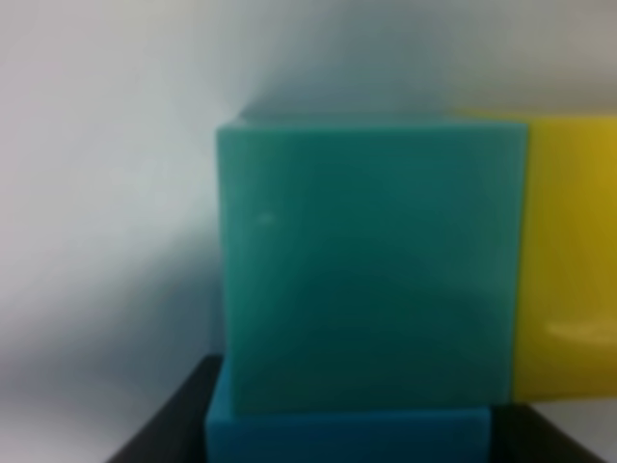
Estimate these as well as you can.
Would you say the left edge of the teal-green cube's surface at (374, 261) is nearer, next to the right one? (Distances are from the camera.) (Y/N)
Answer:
Y
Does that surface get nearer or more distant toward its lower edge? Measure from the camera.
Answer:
More distant
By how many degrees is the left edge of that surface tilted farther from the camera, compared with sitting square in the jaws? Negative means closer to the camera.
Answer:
-3
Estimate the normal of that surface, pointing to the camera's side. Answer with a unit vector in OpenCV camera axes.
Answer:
(0.09, 0.26, -0.96)
